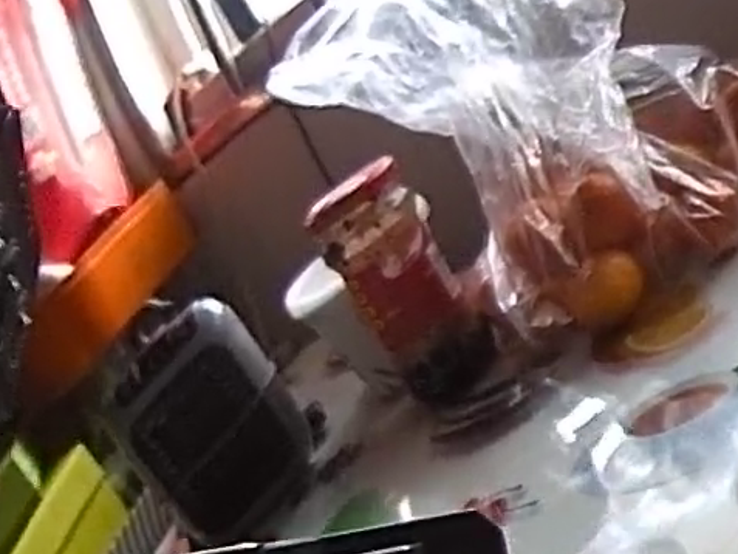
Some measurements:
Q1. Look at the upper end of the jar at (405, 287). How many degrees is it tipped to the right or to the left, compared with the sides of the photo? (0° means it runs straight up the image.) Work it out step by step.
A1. Ends: upper (347, 177); lower (470, 394)
Result: left by 30°

